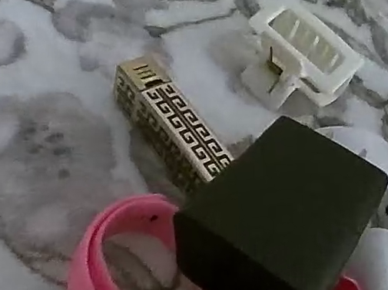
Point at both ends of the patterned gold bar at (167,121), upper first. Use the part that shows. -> (121,63) and (209,181)
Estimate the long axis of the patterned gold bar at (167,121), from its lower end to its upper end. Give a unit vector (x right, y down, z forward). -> (-0.53, -0.76, 0.38)
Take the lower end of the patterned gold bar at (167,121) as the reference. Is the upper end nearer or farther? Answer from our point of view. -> Farther.
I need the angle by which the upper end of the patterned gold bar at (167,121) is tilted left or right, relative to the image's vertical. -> 37 degrees left.
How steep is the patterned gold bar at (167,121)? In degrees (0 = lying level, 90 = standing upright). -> 4 degrees.
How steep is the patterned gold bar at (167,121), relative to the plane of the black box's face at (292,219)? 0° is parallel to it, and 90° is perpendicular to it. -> 12 degrees.
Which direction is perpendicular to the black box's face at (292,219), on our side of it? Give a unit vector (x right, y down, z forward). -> (0.15, -0.72, -0.67)
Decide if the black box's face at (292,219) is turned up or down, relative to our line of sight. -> Up.
